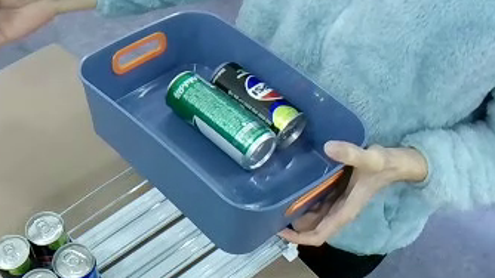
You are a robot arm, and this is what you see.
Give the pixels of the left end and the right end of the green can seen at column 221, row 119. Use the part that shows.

column 171, row 82 and column 269, row 158

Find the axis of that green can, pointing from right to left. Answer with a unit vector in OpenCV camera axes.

x=-0.72, y=-0.58, z=0.37

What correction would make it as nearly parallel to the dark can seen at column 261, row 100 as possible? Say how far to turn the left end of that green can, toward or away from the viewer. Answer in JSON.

{"turn": "none", "degrees": 0}

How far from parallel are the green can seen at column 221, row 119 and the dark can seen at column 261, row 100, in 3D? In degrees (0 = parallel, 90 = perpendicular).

1 degree

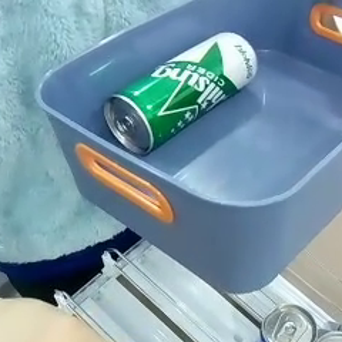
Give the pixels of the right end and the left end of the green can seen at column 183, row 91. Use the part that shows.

column 250, row 45 and column 118, row 140

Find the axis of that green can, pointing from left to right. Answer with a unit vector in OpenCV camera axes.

x=0.69, y=-0.58, z=0.44

